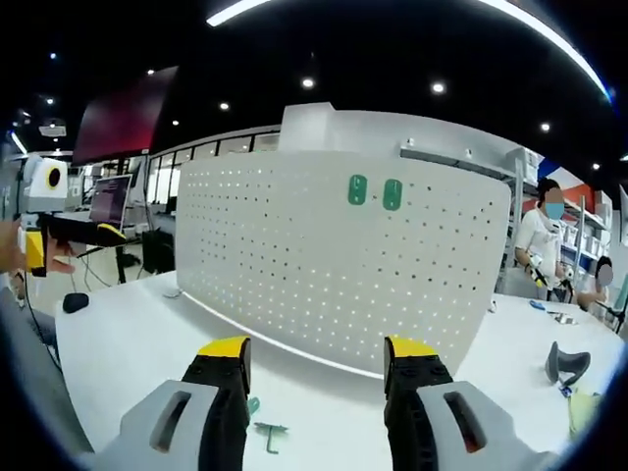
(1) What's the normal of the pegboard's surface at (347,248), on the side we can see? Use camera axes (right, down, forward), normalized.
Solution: x=-0.38, y=0.08, z=-0.92
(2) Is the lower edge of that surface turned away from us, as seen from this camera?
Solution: yep
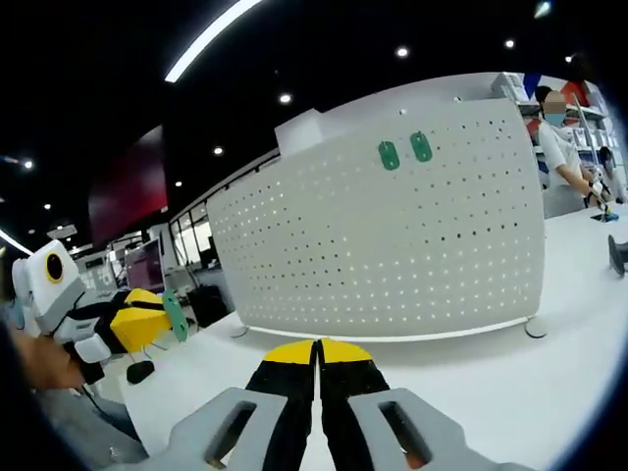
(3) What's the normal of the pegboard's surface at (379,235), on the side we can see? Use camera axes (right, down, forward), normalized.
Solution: x=-0.48, y=0.19, z=-0.85
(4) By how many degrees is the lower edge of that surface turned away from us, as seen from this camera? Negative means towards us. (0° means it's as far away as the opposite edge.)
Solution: 11
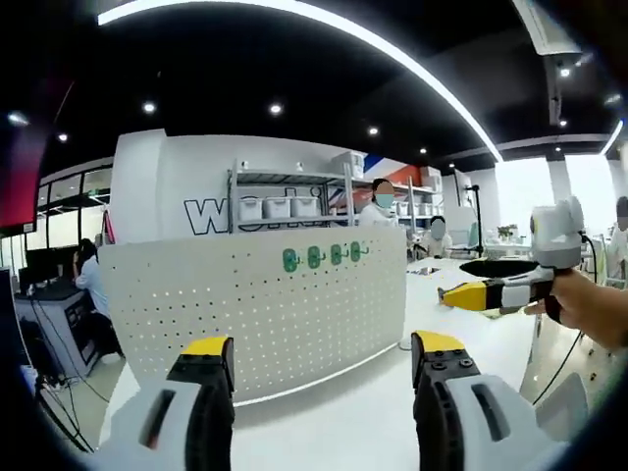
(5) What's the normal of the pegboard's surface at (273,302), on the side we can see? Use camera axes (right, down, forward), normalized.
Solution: x=0.47, y=0.01, z=-0.88
